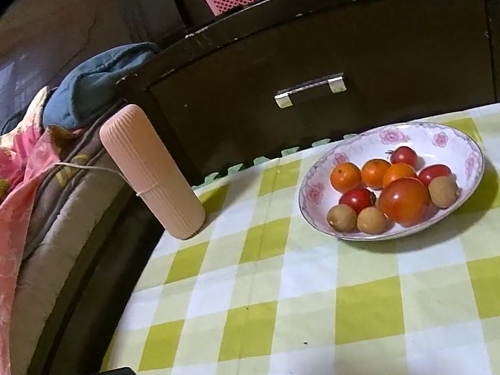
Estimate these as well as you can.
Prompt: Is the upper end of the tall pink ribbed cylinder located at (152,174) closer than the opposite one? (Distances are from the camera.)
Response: Yep.

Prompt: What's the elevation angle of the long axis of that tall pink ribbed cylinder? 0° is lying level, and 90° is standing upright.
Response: 85 degrees.

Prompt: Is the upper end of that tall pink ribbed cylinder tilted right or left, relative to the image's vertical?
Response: Left.

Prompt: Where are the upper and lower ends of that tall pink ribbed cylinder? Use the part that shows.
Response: (115,113) and (194,234)

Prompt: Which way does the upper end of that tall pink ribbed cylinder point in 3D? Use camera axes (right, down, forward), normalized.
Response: x=-0.43, y=-0.77, z=-0.47

